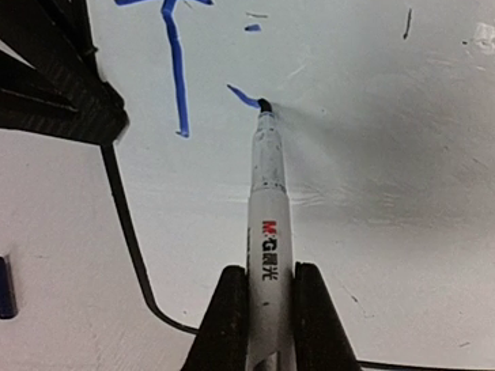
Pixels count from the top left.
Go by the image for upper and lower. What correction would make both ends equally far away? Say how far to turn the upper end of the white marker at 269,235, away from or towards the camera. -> turn it towards the camera by 40 deg
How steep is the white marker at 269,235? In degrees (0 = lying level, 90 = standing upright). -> 19 deg
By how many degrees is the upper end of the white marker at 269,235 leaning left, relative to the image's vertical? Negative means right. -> 1
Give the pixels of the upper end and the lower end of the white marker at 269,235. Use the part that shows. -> 267,99 and 271,370
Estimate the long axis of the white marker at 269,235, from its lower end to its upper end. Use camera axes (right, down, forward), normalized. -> (0.03, -0.74, 0.67)
